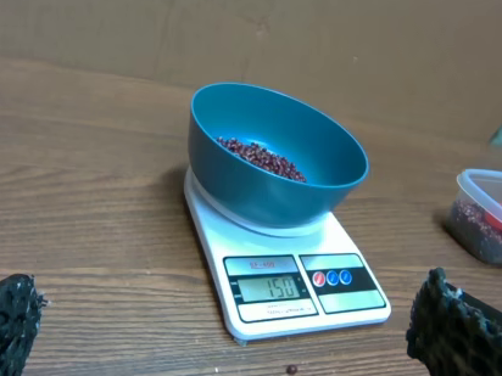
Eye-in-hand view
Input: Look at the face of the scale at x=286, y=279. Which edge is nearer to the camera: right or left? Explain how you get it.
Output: Normal (right, down, forward): x=0.37, y=-0.71, z=-0.61
Result: Left
